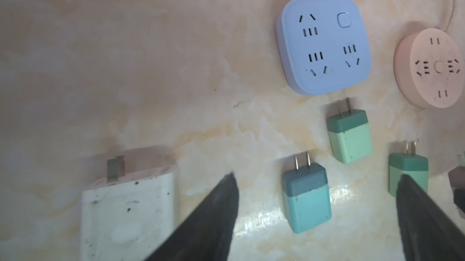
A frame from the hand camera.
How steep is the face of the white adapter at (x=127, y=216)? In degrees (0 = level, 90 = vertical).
0°
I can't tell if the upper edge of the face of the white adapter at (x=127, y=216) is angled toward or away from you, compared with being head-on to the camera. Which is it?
Toward
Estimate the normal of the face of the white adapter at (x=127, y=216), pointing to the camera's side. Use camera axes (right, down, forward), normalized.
x=0.06, y=0.10, z=-0.99
